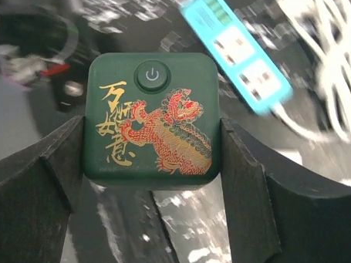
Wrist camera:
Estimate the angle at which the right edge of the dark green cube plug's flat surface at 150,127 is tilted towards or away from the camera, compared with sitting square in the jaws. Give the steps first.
Normal (right, down, forward): (0.00, -0.19, -0.98)
Line between the fingertips: (1.00, -0.01, 0.03)
Result: towards by 1°

